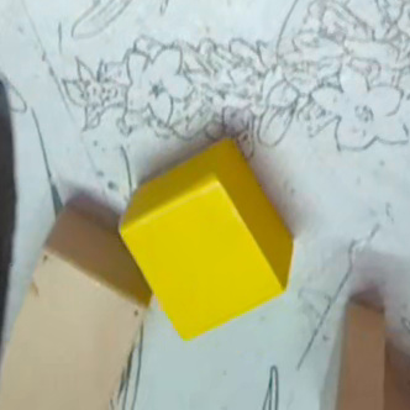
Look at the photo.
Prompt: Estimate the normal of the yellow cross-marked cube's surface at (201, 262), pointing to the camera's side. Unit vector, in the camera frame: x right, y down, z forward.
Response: (-0.24, 0.57, -0.78)

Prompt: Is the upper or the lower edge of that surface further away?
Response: the lower edge

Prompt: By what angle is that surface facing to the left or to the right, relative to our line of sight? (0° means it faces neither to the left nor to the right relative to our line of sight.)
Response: to the left by 18°

